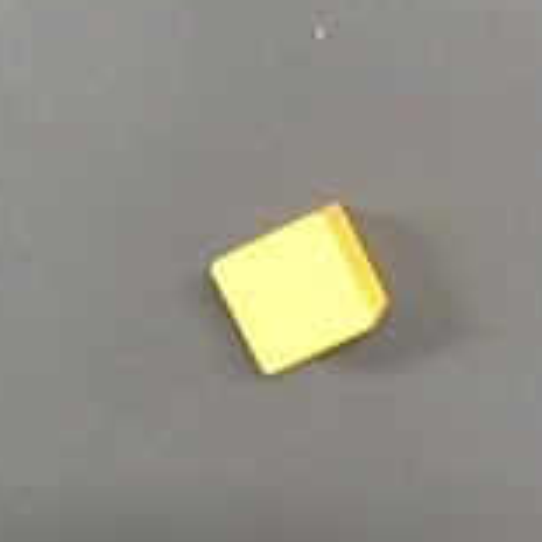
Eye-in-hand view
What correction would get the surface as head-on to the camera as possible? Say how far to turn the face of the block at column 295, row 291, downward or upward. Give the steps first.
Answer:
Normal (right, down, forward): x=-0.19, y=0.05, z=-0.98
Result: Turn it up by 4 degrees.
